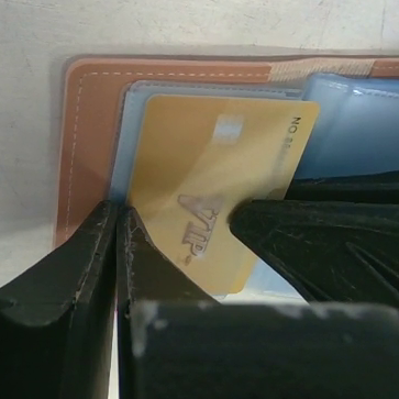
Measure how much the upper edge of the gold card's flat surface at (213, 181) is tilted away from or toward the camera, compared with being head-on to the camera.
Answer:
Toward by 38 degrees
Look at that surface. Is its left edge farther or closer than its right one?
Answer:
Closer
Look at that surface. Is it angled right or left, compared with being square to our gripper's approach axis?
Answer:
Right
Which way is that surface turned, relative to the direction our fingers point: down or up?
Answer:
Up
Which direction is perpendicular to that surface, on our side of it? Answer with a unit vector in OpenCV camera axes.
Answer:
x=0.34, y=0.61, z=-0.72
